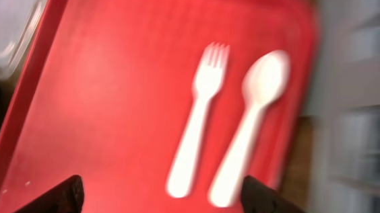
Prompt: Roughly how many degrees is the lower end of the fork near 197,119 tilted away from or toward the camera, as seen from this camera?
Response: 3° toward the camera

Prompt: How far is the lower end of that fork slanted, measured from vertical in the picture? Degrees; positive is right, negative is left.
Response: -16

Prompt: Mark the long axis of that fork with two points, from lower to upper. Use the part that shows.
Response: 175,197 and 218,43

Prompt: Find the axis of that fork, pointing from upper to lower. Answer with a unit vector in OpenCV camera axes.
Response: (-0.27, 0.96, -0.10)

